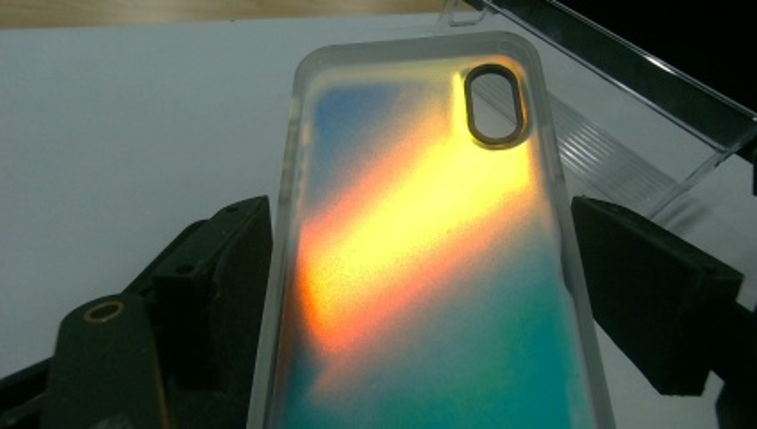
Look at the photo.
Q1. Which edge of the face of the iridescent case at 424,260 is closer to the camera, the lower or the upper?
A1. The lower edge

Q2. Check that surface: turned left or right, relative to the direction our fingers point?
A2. Left

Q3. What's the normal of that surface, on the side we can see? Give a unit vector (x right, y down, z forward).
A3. x=-0.13, y=-0.34, z=-0.93

